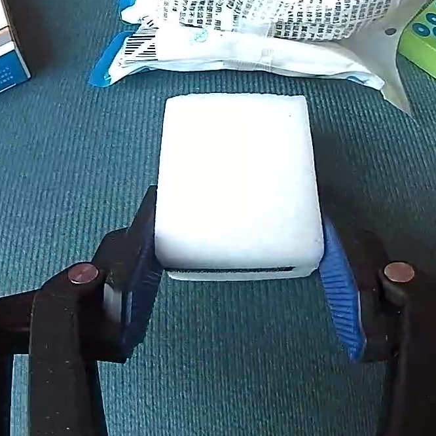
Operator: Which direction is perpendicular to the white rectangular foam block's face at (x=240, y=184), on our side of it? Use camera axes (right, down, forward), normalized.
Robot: [0.00, -0.33, -0.95]
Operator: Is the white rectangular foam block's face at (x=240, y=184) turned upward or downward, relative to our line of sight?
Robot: Upward.
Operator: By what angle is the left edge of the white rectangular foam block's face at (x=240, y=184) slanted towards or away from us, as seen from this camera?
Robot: 3 degrees towards us.
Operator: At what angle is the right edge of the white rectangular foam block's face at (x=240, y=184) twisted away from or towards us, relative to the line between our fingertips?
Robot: 3 degrees away from us.
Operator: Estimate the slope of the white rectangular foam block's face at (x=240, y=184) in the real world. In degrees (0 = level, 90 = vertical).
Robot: 2 degrees.
